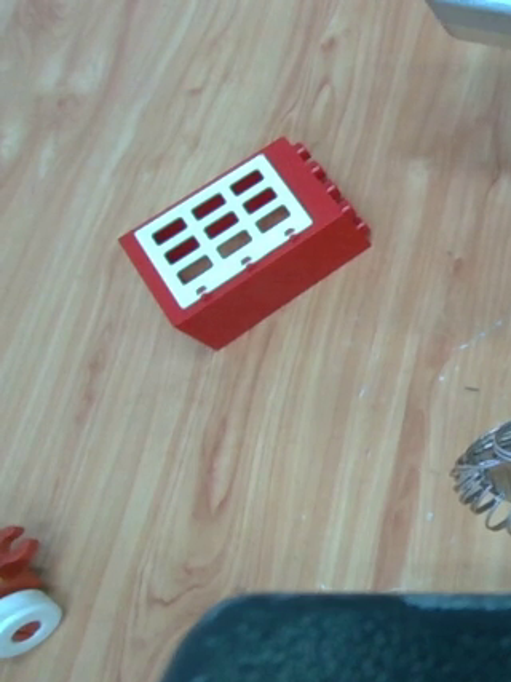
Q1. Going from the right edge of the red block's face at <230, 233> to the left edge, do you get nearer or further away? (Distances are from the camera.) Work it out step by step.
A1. Normal (right, down, forward): x=-0.50, y=-0.36, z=-0.79
Result: further away

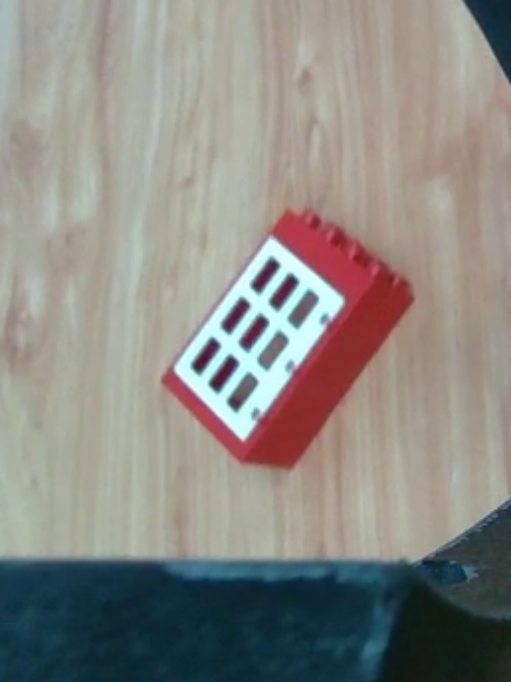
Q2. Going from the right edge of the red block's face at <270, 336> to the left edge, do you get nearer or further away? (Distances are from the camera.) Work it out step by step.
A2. Normal (right, down, forward): x=-0.65, y=-0.22, z=-0.73
Result: further away

